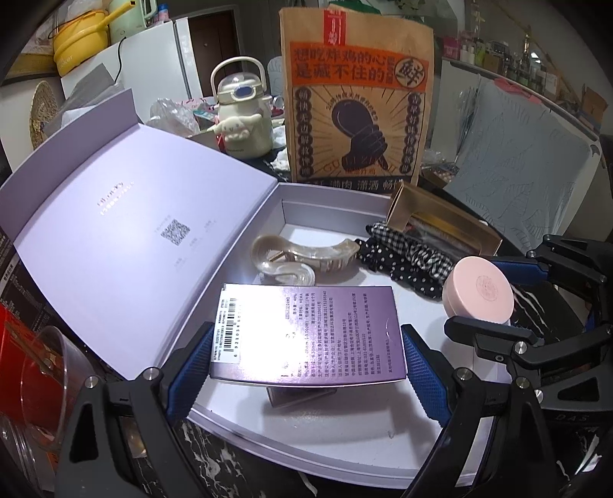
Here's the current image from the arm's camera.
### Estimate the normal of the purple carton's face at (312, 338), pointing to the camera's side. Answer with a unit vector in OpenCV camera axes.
x=0.02, y=-0.61, z=-0.79

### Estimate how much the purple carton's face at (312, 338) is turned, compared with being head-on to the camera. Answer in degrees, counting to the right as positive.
2

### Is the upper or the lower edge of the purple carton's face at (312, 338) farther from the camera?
upper

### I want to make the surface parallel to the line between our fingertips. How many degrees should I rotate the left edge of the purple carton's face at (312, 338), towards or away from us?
0°

